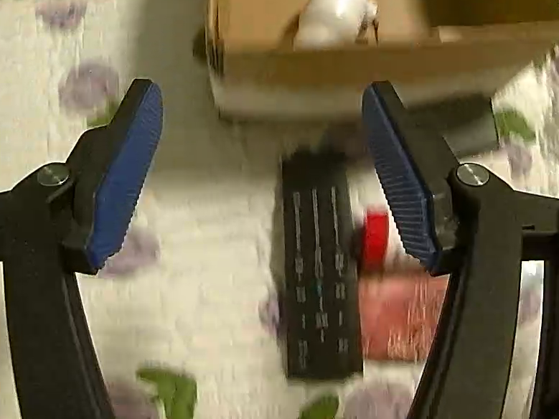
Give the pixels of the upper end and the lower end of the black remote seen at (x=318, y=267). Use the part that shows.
(x=308, y=150) and (x=325, y=381)

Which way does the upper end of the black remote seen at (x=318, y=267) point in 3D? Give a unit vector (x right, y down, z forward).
x=-0.05, y=-0.95, z=0.30

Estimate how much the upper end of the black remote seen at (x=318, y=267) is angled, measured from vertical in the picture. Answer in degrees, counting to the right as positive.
-4

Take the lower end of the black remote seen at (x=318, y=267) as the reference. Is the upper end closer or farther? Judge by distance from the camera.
Farther.

